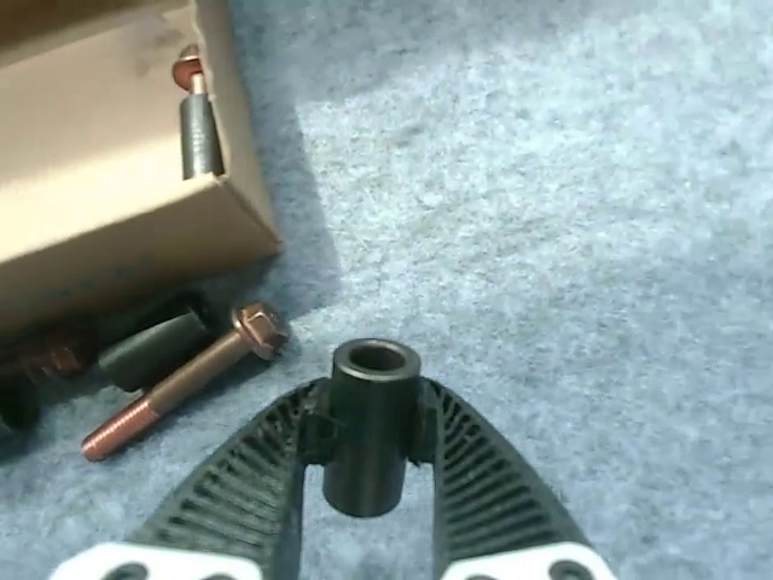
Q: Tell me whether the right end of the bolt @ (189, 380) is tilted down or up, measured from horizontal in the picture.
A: up
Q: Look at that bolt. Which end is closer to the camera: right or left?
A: the right end
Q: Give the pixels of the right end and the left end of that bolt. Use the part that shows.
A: (278, 313) and (85, 458)
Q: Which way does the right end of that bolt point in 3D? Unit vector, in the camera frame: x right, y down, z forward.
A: [0.80, -0.60, -0.10]
